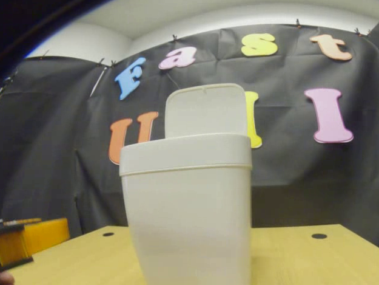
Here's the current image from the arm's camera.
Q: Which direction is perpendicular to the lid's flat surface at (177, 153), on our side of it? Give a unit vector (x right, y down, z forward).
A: [-0.24, -0.23, -0.94]
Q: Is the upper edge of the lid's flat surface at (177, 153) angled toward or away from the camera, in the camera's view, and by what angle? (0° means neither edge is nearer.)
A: Away by 10 deg.
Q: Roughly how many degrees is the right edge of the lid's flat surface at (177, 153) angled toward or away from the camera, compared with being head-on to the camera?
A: Toward by 18 deg.
